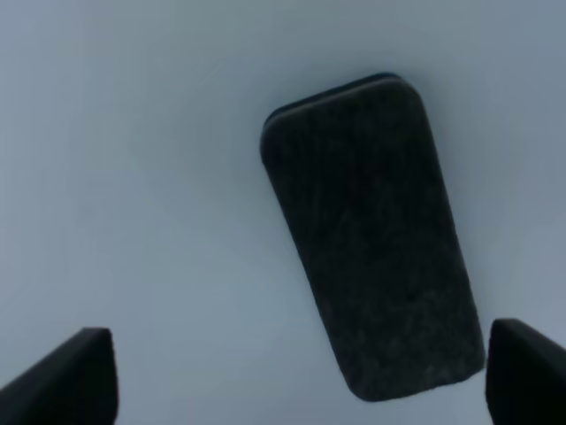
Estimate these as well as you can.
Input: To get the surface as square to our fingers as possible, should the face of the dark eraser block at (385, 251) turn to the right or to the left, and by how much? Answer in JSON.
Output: {"turn": "right", "degrees": 2}
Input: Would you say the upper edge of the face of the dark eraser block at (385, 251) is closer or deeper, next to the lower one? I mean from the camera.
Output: Closer.
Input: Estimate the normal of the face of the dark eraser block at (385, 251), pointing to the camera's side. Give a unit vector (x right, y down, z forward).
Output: (-0.03, 0.31, -0.95)
